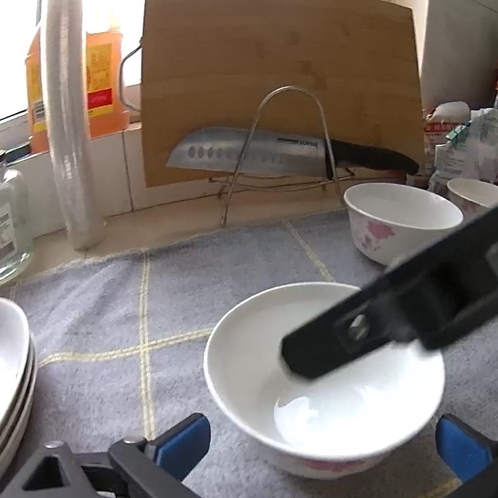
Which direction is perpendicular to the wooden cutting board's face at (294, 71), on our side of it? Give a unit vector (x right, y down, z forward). x=0.24, y=0.12, z=-0.96
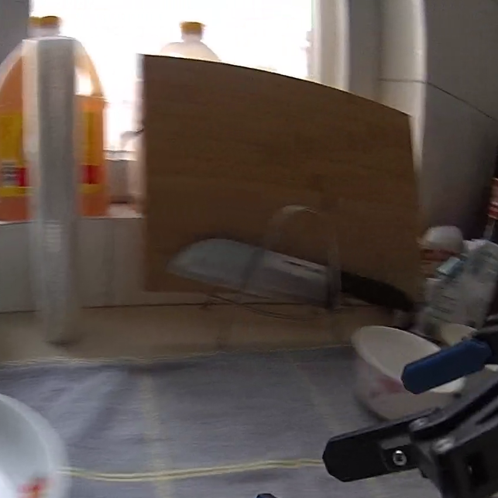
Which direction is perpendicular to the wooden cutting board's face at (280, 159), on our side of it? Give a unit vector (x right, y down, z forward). x=0.41, y=-0.05, z=-0.91
